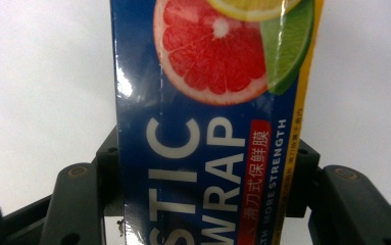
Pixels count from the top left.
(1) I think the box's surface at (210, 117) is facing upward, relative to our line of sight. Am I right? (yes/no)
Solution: no
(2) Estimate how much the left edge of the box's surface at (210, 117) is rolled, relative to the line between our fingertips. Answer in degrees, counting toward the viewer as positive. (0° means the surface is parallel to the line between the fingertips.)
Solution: -3
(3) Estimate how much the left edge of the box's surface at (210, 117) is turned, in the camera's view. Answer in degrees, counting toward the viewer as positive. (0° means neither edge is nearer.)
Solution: 6
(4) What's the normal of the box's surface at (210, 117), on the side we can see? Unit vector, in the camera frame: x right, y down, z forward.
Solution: [0.04, 0.27, -0.96]
